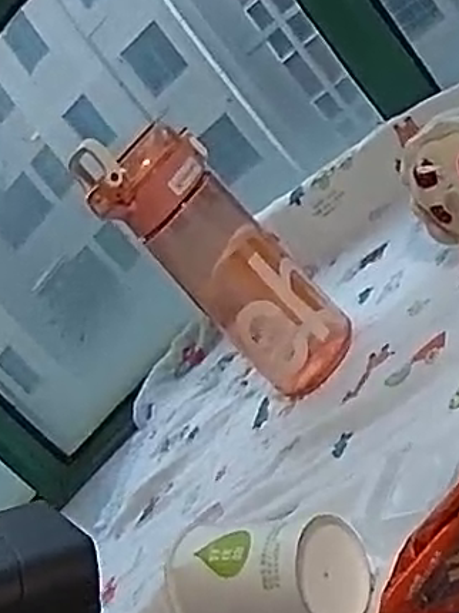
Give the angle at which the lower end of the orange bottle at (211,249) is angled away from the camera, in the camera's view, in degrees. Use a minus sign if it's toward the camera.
8
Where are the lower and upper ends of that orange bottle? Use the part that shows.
(329,375) and (102,119)
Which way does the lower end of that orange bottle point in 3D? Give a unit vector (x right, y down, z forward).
[0.70, 0.68, 0.19]
